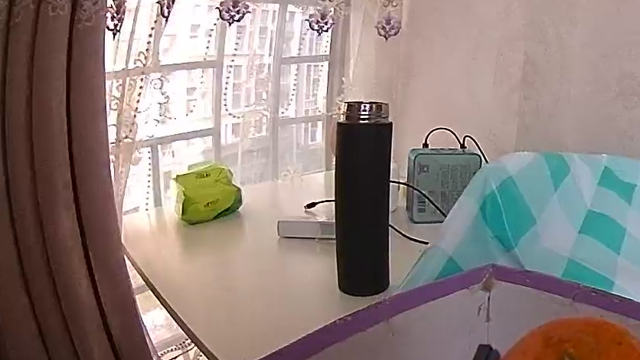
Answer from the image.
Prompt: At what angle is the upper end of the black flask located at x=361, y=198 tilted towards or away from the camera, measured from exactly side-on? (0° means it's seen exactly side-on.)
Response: towards the camera by 14 deg

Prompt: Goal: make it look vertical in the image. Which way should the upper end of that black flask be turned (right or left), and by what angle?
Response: turn it right by 1 deg

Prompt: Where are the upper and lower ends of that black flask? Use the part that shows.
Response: x=363, y=101 and x=365, y=296

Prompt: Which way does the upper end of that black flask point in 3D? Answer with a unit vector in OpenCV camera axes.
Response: (-0.03, -0.98, -0.18)

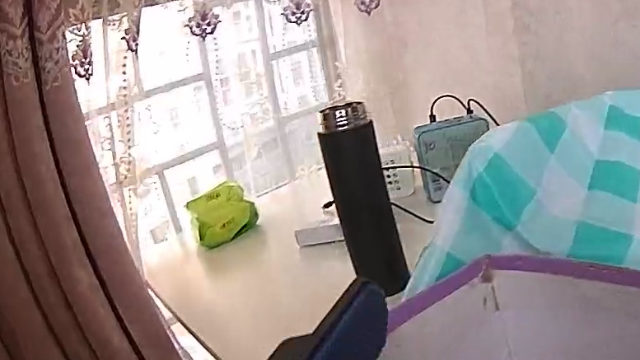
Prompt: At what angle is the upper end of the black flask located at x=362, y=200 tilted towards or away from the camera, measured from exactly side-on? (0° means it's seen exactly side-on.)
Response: towards the camera by 17 deg

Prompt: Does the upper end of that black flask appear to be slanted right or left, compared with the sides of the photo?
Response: left

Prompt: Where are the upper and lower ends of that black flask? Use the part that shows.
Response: x=342, y=102 and x=388, y=296

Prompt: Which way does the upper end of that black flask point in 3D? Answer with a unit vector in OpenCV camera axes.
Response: (-0.23, -0.95, -0.22)

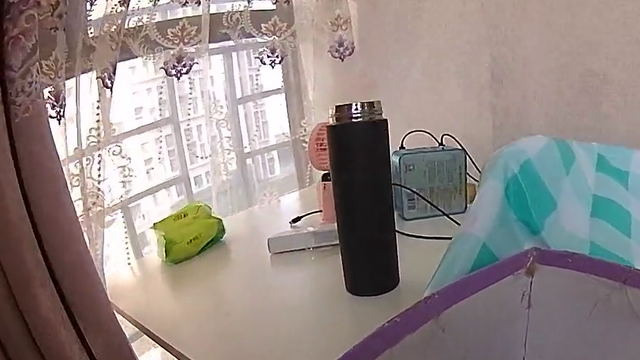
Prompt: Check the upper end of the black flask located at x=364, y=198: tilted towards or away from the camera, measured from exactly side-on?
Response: towards the camera

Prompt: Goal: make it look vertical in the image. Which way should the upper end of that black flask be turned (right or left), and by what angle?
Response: turn it right by 6 deg

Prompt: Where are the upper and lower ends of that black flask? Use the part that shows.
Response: x=355, y=102 and x=375, y=296

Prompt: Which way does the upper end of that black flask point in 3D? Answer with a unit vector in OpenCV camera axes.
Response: (-0.15, -0.98, -0.16)

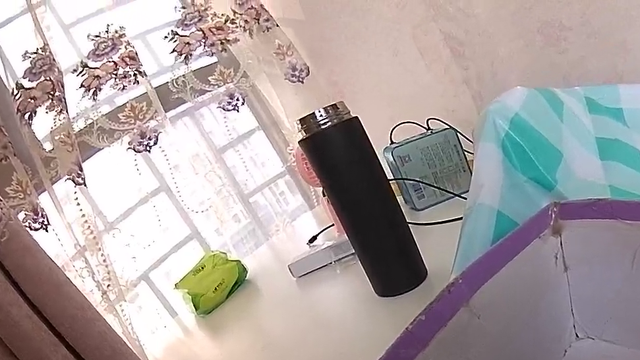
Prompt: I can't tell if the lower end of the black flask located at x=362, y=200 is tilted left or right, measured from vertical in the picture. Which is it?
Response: right

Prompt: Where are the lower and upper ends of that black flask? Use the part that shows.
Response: x=404, y=293 and x=317, y=110

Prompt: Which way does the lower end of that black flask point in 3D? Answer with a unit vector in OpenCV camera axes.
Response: (0.44, 0.90, 0.06)

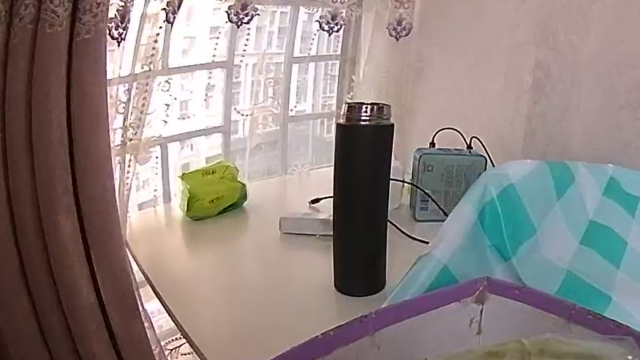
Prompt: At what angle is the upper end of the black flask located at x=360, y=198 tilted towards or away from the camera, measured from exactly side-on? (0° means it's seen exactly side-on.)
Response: towards the camera by 16 deg

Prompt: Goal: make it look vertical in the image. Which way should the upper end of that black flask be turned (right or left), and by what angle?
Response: turn it left by 2 deg

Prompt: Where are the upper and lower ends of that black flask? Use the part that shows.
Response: x=366, y=101 and x=360, y=296

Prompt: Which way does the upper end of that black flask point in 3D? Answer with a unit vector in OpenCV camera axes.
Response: (-0.01, -0.98, -0.22)

